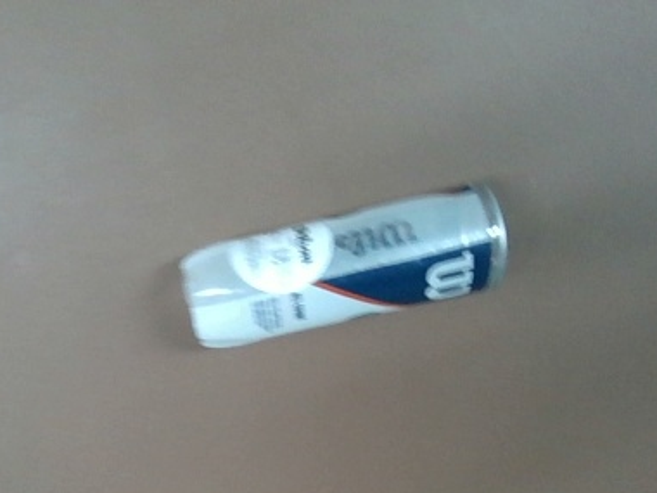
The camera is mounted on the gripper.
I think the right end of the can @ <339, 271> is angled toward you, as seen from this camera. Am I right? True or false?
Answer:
False
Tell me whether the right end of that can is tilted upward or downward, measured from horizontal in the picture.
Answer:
Upward
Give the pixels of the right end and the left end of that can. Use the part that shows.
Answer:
<506, 229> and <189, 310>
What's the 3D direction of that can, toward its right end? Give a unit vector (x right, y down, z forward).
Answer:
x=0.96, y=-0.23, z=0.14
